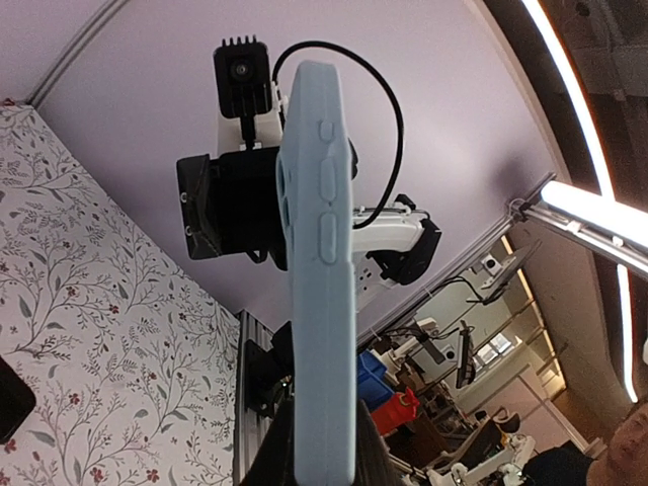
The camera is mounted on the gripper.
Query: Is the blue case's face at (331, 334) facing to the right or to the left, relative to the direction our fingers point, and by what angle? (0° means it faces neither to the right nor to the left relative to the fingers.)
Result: 7 degrees to the right
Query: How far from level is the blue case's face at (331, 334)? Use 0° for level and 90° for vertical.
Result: 71 degrees
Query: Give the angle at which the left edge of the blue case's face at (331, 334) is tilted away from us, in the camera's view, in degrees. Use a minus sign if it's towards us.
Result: -7
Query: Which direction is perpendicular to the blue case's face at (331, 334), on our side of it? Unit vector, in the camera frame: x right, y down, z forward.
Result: x=0.10, y=-0.25, z=-0.96
